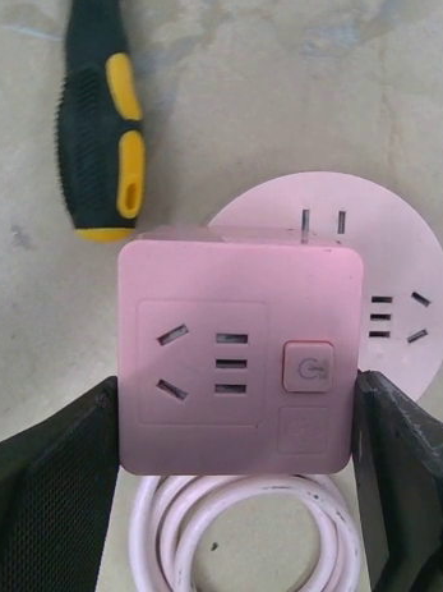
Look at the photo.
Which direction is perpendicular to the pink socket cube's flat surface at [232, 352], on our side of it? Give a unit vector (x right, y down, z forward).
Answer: x=0.00, y=0.11, z=-0.99
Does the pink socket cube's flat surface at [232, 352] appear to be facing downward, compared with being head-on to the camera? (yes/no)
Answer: Yes
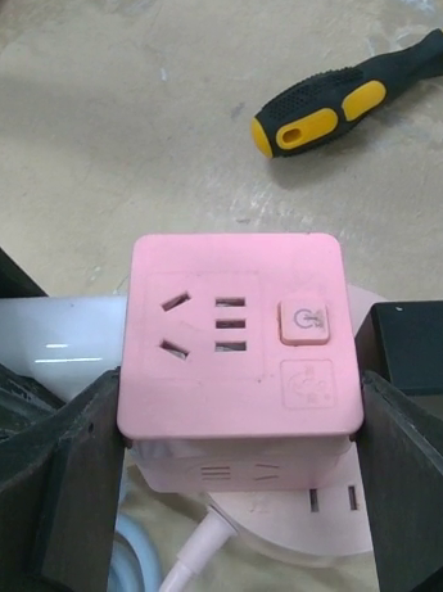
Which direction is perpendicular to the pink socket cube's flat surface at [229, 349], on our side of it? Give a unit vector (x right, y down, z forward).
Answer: x=-0.03, y=-0.51, z=-0.86
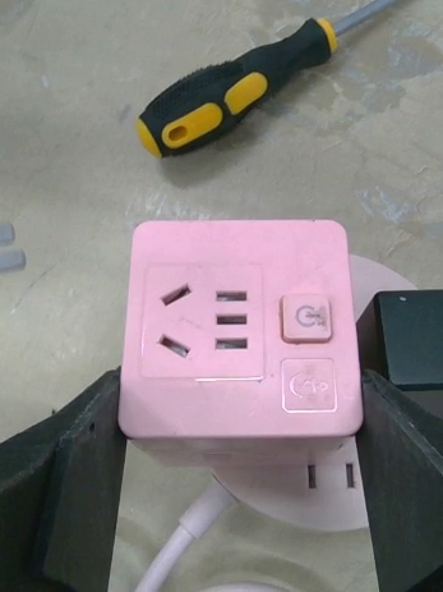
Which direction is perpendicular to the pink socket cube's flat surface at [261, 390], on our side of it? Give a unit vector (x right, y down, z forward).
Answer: x=-0.06, y=-0.40, z=-0.91
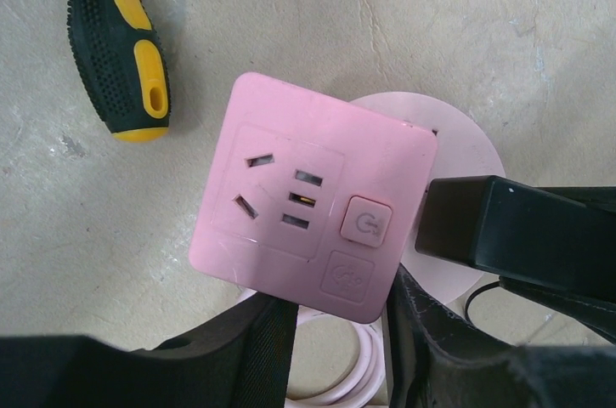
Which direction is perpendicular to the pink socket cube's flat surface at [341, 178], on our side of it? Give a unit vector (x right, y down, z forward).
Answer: x=-0.15, y=0.12, z=-0.98
